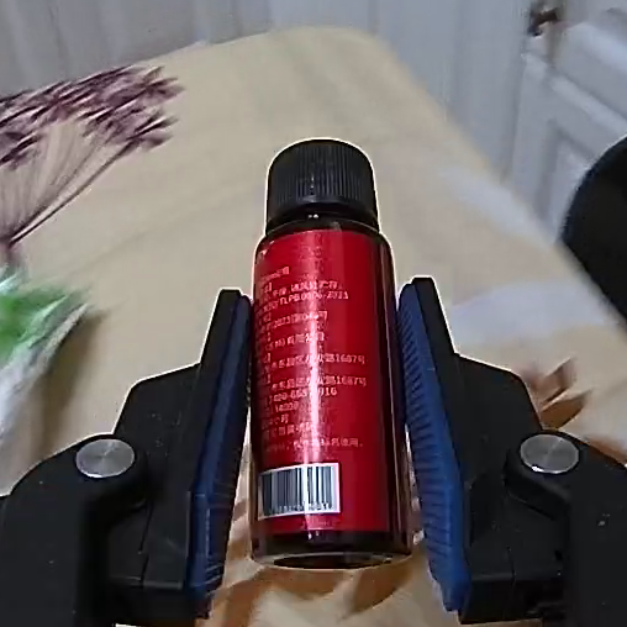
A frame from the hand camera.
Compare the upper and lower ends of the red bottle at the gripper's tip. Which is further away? the upper end
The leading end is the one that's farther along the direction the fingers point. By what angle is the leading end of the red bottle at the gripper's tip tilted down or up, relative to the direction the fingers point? up by 37°
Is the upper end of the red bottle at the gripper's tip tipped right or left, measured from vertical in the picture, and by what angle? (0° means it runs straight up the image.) left by 3°
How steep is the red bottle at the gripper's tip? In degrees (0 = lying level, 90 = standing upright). 14°
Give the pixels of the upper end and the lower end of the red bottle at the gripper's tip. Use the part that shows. [314, 140] and [338, 568]
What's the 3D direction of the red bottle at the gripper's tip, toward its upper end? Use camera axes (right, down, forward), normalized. x=-0.04, y=-0.92, z=0.40
